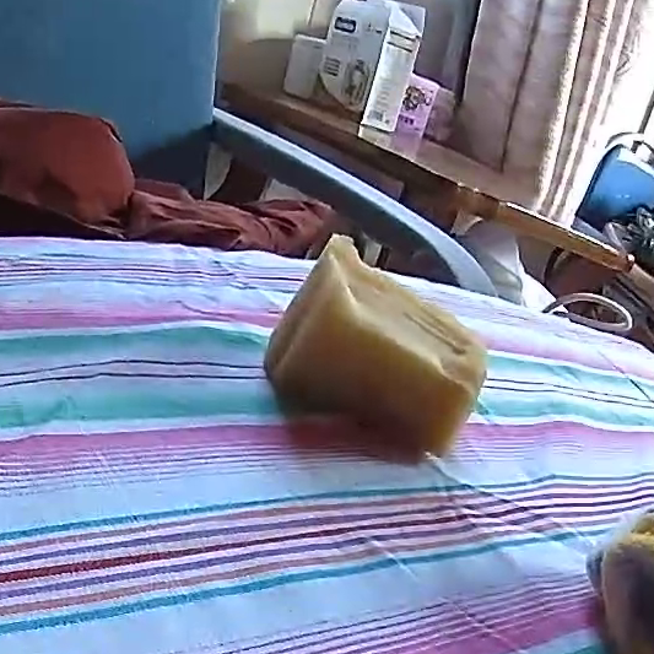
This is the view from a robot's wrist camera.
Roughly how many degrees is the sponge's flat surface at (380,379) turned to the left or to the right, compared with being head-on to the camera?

12 deg left

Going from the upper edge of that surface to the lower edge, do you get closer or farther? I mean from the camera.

farther

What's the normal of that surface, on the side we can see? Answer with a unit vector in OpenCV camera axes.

[-0.23, 0.44, -0.87]

